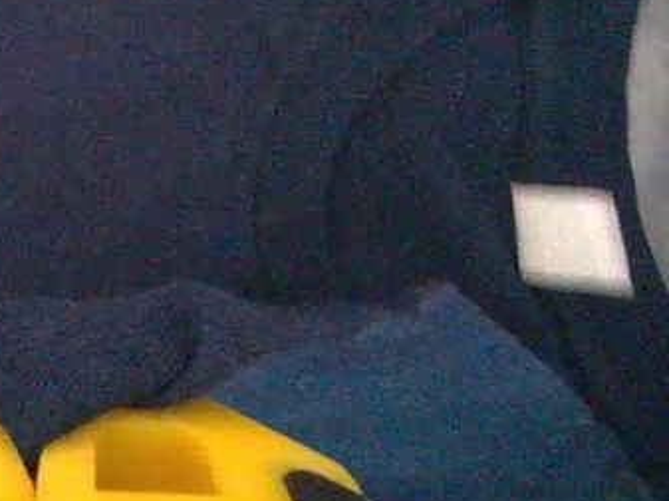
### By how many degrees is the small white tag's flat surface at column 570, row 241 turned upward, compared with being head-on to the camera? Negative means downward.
-1

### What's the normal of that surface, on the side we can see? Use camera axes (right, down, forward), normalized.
x=0.07, y=0.04, z=-1.00

